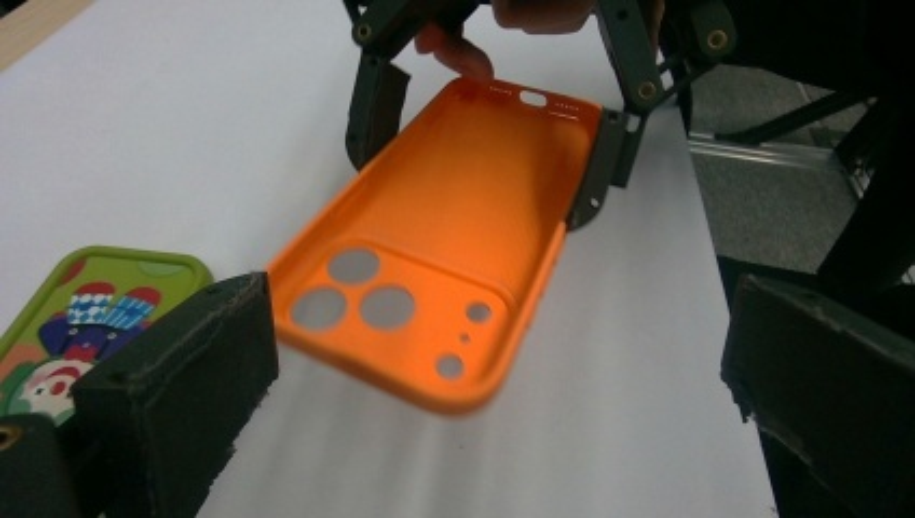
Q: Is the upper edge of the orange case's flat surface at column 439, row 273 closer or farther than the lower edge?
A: Farther.
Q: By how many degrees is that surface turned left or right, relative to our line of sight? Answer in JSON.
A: {"direction": "right", "degrees": 3}
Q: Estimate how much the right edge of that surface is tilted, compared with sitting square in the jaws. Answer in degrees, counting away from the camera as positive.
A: 4
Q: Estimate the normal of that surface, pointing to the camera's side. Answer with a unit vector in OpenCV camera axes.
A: (0.07, -0.66, -0.75)
